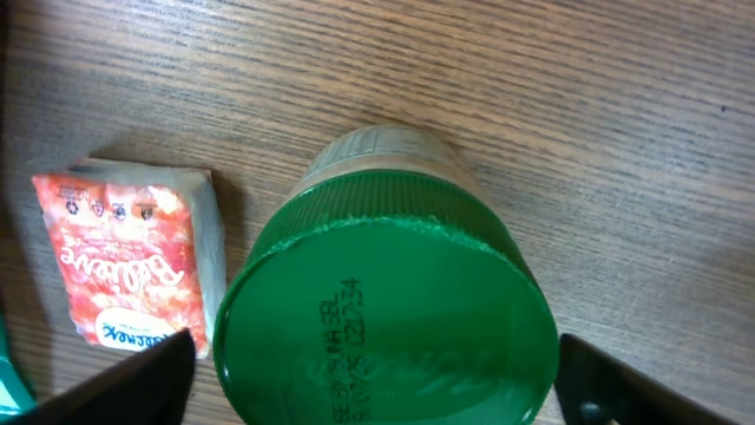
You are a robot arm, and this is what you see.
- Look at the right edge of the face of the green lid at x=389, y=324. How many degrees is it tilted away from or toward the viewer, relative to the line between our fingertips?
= 2 degrees toward.
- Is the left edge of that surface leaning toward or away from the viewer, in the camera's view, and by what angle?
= 0 degrees.
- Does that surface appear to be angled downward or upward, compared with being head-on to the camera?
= Down.
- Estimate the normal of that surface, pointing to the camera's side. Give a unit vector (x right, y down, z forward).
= (-0.03, 0.37, -0.93)
